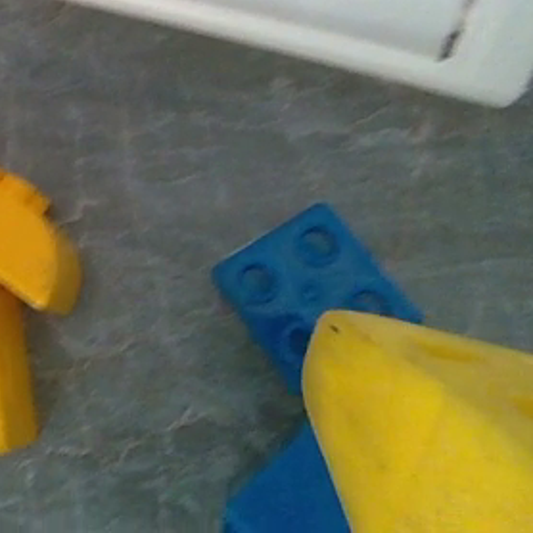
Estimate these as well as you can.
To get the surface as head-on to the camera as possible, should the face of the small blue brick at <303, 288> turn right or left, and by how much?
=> turn it 6 degrees left
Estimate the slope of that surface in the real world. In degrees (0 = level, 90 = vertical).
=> 3 degrees
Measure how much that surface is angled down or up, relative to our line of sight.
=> 6 degrees up
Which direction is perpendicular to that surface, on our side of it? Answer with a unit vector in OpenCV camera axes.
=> (0.07, -0.12, -0.99)
